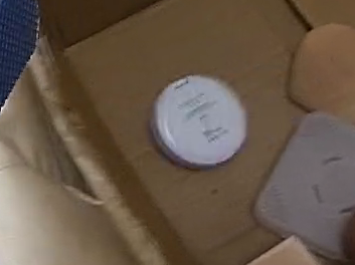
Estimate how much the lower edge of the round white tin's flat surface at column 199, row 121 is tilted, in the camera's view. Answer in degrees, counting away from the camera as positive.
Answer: -11
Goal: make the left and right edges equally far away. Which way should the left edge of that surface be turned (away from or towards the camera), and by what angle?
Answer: turn it 2° towards the camera
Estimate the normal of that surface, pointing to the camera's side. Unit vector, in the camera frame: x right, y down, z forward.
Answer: [-0.07, -0.17, -0.98]
